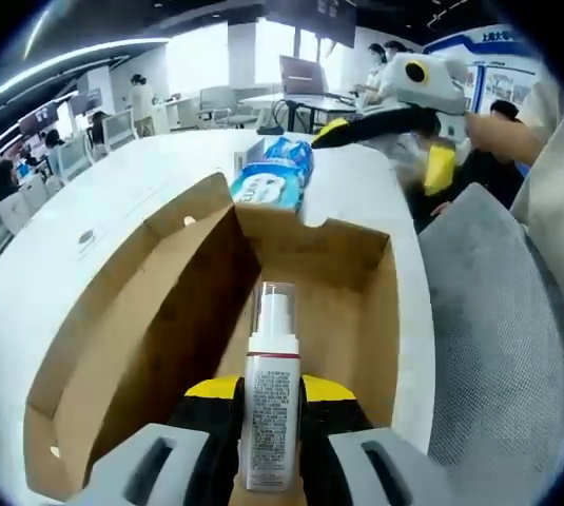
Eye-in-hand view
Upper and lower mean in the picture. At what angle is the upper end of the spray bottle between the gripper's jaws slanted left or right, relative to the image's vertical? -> 4 deg right
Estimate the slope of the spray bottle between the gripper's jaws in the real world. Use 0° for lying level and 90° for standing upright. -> 10 deg
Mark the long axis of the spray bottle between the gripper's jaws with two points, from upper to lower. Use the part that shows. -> [277, 283] and [264, 491]
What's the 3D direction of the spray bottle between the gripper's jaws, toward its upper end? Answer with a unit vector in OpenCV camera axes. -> x=0.03, y=-0.82, z=0.57
